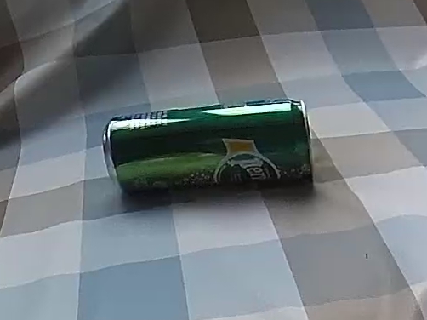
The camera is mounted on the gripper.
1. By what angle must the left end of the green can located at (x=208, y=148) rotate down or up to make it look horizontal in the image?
Turn it 4° up
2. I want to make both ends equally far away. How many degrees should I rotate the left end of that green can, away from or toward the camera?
Turn it 4° toward the camera
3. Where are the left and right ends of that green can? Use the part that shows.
(x=105, y=158) and (x=310, y=142)
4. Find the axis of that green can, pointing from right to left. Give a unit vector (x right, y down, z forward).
(-0.99, 0.10, 0.07)
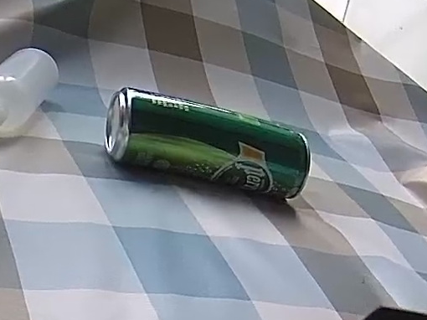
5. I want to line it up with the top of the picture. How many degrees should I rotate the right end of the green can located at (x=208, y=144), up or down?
Turn it 15° up
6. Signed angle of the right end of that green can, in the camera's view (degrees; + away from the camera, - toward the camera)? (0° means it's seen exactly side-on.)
20
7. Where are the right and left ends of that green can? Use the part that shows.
(x=309, y=176) and (x=105, y=120)
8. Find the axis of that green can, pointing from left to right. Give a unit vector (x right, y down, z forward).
(0.92, 0.21, 0.34)
